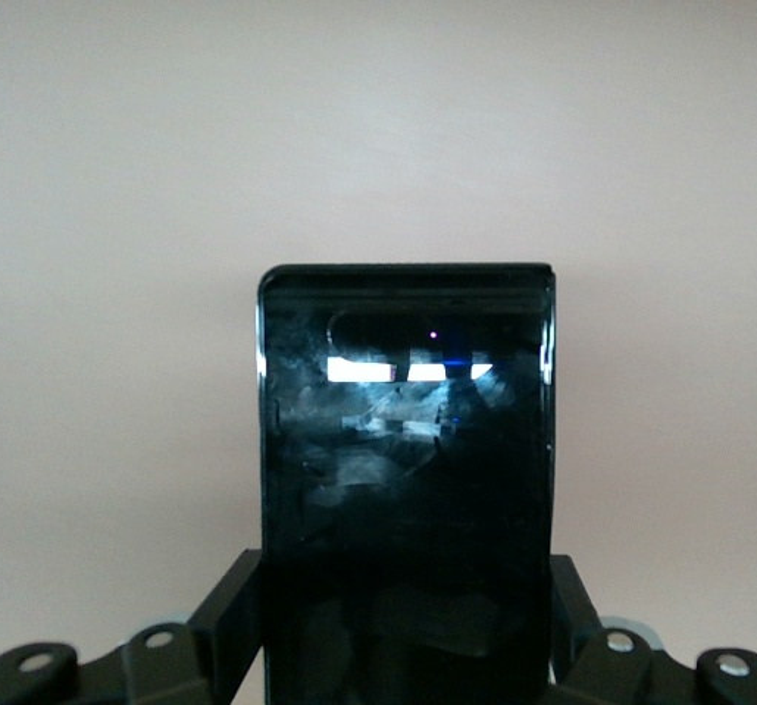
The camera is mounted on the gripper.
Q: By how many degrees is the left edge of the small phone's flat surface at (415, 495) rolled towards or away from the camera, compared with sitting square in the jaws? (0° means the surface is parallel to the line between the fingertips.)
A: away by 3 degrees
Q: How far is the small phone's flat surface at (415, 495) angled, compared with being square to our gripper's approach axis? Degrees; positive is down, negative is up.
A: -2
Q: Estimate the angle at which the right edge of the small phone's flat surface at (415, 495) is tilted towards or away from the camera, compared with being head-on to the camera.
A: towards by 6 degrees
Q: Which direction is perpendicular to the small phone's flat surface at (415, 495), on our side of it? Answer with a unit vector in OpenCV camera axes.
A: (-0.17, 0.05, -0.98)
